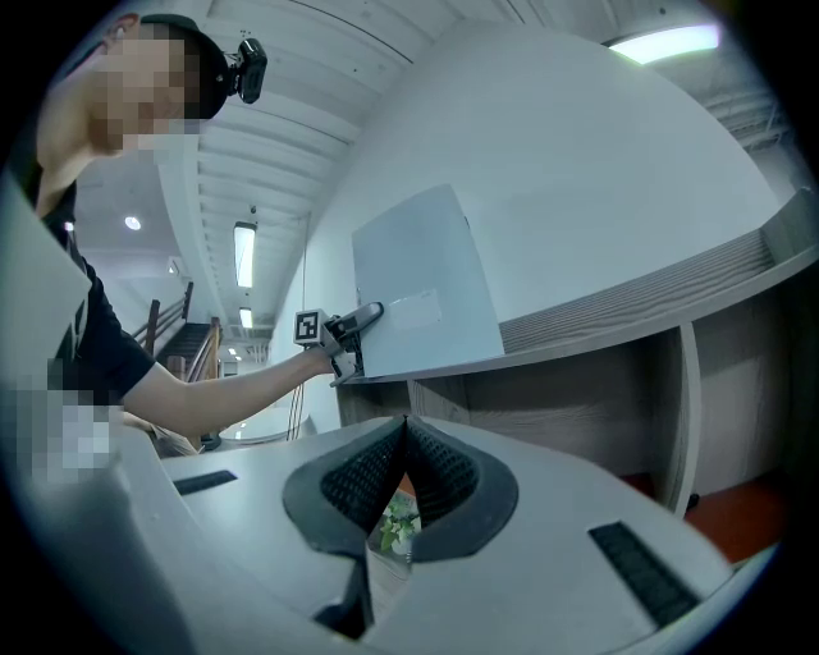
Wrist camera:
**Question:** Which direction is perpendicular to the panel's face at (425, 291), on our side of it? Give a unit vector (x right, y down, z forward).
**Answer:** [-0.49, -0.10, -0.87]

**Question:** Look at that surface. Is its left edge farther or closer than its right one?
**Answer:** farther

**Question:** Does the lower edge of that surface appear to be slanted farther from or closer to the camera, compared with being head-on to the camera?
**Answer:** closer

